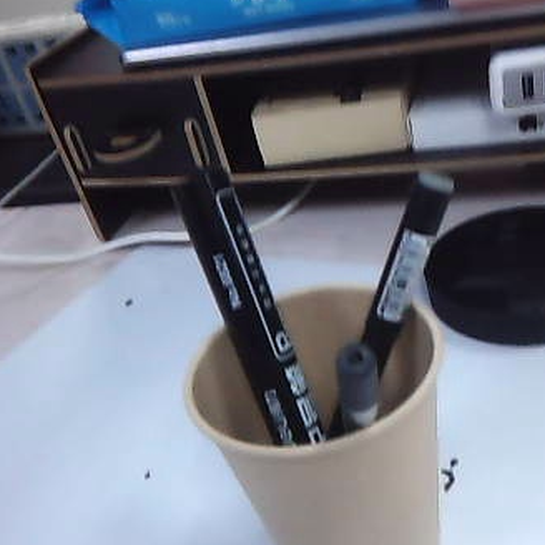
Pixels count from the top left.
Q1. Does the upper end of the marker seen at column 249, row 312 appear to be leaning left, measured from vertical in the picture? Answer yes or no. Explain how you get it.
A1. Ends: upper column 194, row 171; lower column 302, row 448
Result: Yes.

